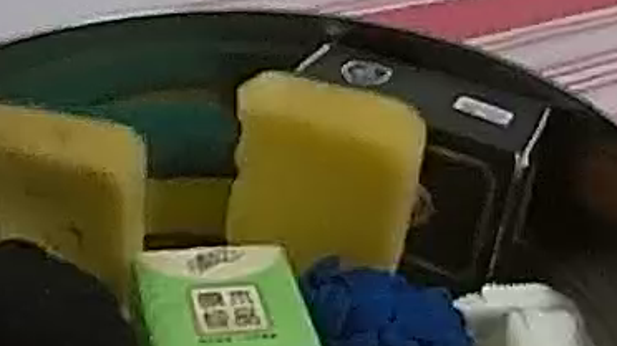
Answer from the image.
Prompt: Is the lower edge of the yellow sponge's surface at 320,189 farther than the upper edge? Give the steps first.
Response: Normal (right, down, forward): x=-0.26, y=0.32, z=-0.91
Result: yes

